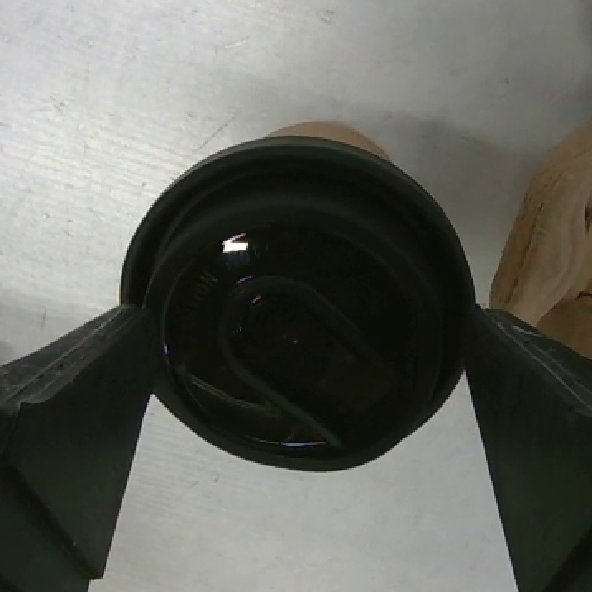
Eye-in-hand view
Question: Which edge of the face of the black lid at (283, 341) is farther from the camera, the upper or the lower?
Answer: lower

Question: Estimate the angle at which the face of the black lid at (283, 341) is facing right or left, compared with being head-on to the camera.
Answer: left by 8°

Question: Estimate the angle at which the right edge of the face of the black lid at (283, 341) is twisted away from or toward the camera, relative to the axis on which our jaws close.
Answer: toward by 5°

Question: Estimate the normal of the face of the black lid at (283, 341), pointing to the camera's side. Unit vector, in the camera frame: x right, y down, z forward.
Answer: x=-0.11, y=0.43, z=-0.90

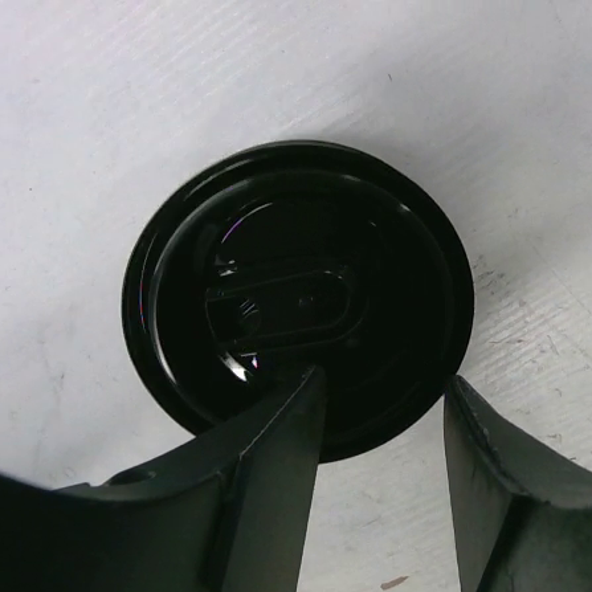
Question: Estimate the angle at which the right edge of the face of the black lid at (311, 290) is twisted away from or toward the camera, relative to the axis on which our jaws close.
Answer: away by 1°

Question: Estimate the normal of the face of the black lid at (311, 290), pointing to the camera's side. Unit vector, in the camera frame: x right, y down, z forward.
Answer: x=-0.19, y=0.17, z=-0.97

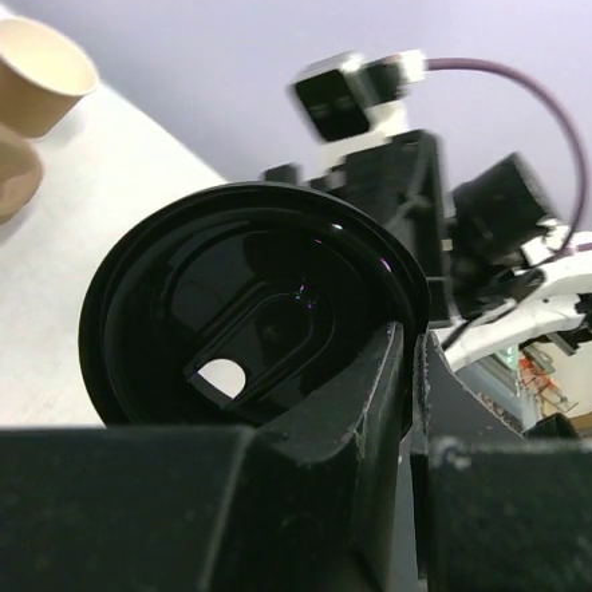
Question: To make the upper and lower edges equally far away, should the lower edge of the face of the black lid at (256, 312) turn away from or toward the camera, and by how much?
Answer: turn it toward the camera by 17°

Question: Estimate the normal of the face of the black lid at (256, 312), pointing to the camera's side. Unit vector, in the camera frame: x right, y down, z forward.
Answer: x=0.00, y=0.27, z=-0.96

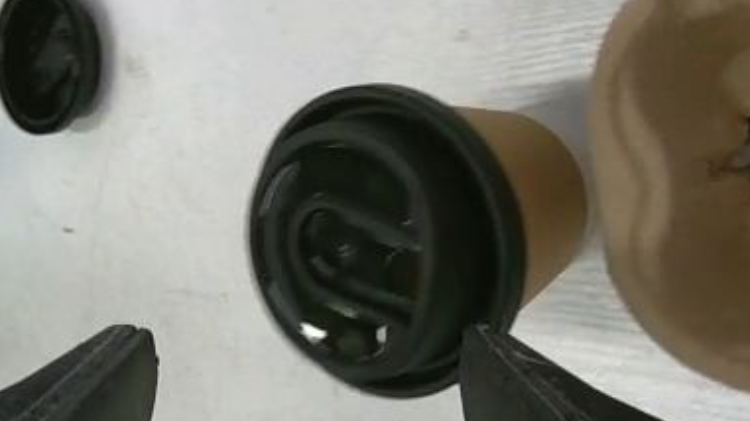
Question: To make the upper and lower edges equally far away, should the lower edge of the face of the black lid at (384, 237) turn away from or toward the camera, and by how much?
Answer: turn it toward the camera by 12°

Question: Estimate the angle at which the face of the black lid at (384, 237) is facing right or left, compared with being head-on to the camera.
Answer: left by 35°

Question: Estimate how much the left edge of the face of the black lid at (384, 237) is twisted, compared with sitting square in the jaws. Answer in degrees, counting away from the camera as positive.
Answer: 40

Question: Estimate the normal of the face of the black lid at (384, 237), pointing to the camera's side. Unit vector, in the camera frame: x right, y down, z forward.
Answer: x=-0.58, y=0.14, z=-0.80

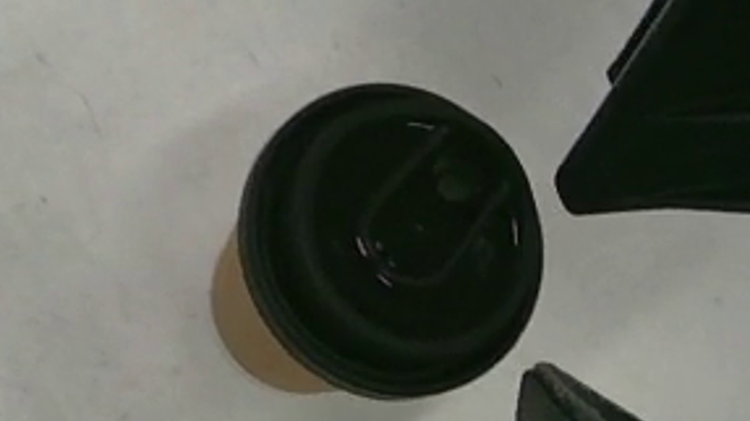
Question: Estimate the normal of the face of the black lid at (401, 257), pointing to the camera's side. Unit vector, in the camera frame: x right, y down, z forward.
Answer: x=0.40, y=-0.19, z=-0.90

